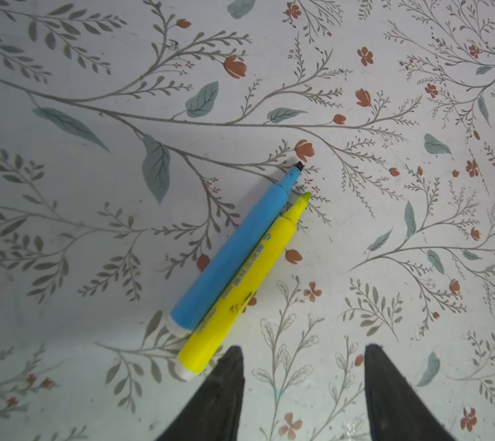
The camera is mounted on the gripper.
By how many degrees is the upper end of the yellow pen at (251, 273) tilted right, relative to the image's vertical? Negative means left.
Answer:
35
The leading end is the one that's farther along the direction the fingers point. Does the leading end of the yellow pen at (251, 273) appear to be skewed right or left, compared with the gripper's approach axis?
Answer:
right
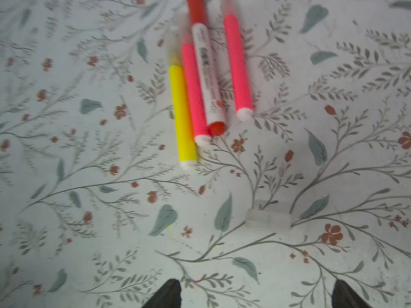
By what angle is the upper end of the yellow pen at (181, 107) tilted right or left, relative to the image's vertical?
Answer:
left by 7 degrees
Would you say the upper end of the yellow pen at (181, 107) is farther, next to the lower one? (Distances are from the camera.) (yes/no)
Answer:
yes
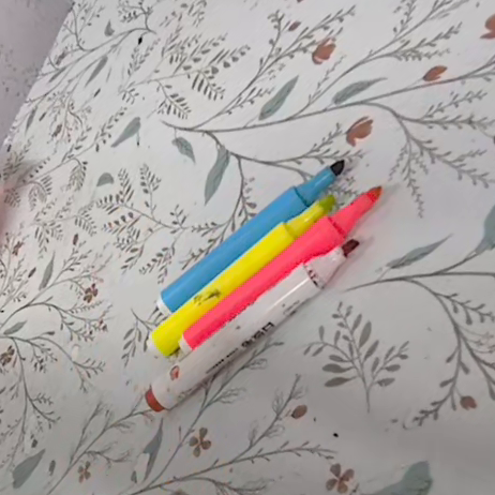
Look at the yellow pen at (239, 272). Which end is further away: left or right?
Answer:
left
